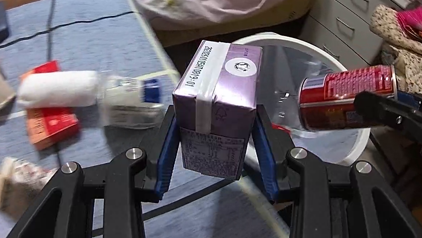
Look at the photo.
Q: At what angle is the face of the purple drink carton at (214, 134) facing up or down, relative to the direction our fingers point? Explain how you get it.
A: Normal (right, down, forward): [-0.18, 0.73, -0.66]
Fingers: [0.02, -0.53, 0.85]
Result: Down by 16 degrees.
